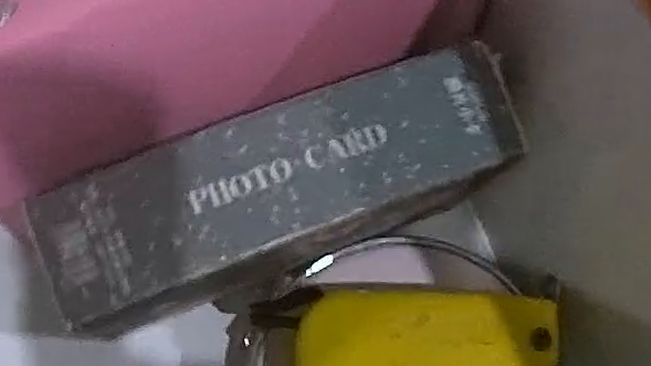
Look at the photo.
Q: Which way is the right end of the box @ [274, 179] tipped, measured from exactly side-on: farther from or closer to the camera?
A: Farther.
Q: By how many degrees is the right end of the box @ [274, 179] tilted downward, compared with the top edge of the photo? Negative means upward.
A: -21
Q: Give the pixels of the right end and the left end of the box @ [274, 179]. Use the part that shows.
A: [509, 95] and [43, 272]
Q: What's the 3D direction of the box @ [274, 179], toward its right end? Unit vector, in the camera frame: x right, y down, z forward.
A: [0.91, -0.34, 0.22]
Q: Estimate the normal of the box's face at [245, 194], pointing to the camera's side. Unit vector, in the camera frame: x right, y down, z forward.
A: [0.13, -0.27, -0.95]
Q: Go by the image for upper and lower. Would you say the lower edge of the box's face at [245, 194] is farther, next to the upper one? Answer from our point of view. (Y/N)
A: N
